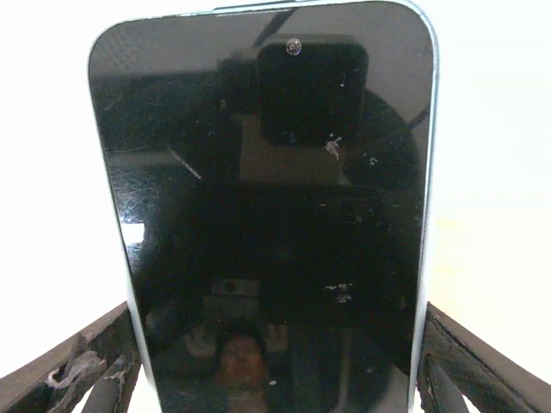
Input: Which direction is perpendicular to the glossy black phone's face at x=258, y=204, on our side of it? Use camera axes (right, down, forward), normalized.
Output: (-0.07, 0.22, -0.97)
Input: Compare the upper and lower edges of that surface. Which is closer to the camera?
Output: the upper edge
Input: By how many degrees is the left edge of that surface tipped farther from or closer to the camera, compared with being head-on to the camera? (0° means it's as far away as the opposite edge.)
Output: farther from the camera by 7°
